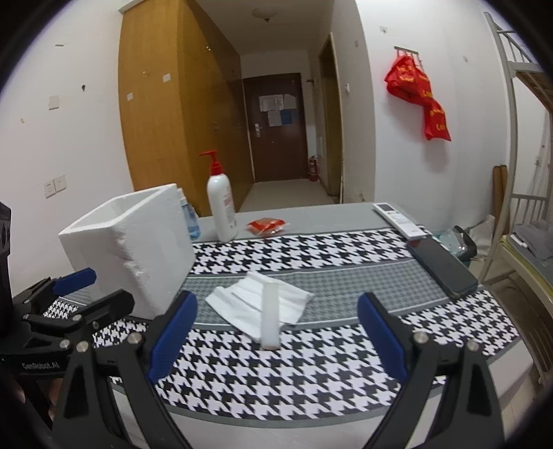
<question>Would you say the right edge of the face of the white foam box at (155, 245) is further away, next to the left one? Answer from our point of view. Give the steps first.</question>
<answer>Normal (right, down, forward): (0.99, -0.06, -0.09)
Result: yes</answer>
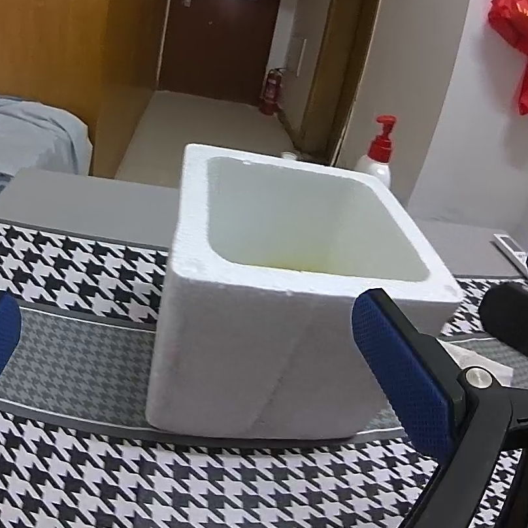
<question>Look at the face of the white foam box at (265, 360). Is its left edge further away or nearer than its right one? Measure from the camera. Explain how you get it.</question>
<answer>Normal (right, down, forward): (0.12, 0.62, -0.78)
Result: nearer</answer>
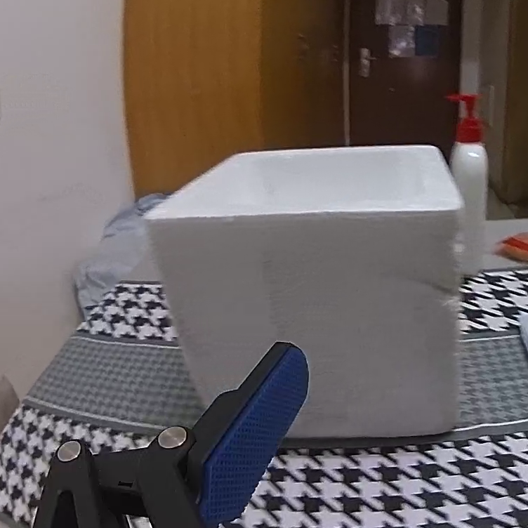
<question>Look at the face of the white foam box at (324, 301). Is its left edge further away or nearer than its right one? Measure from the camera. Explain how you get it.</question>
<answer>Normal (right, down, forward): (-0.26, 0.44, -0.86)
Result: further away</answer>
